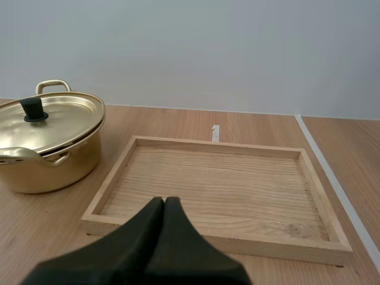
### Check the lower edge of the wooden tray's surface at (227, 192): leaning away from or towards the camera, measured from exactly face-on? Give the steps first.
Normal (right, down, forward): [0.00, -0.82, -0.58]
Result: Towards

